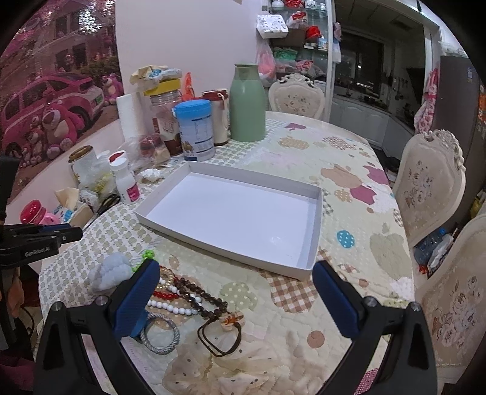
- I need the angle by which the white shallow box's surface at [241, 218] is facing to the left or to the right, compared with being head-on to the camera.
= To the left by 1°
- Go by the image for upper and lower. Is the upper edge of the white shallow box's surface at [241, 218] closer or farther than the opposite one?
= Farther
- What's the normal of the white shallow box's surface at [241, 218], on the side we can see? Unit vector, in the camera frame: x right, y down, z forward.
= x=-0.01, y=-0.77, z=-0.64
